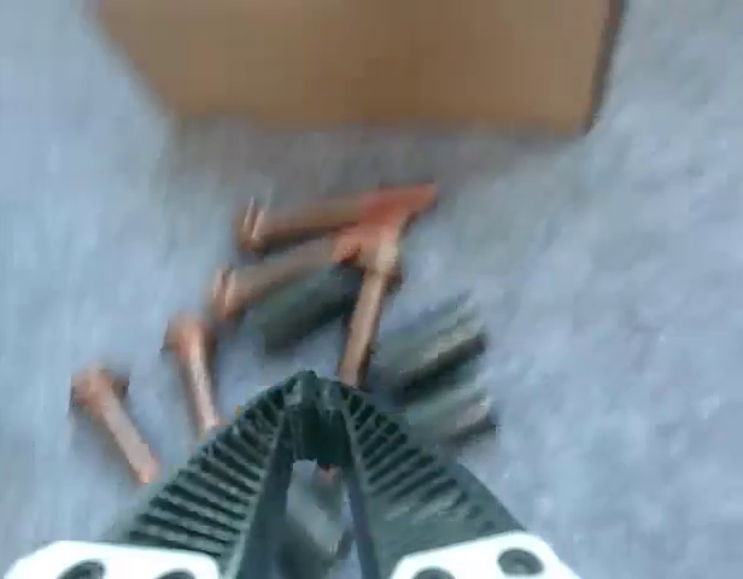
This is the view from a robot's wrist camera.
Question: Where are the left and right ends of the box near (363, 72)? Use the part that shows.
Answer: (106, 71) and (611, 71)

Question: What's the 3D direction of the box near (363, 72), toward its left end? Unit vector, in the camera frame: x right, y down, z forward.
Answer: [-0.95, -0.11, 0.30]

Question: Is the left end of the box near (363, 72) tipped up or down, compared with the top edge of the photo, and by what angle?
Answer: 0 degrees

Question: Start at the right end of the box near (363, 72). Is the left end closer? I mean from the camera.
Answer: No

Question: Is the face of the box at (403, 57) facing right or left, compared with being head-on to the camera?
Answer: Left

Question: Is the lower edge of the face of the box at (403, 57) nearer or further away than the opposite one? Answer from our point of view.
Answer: Further away

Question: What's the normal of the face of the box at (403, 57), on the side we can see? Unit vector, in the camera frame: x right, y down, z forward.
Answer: [-0.20, 0.91, -0.36]

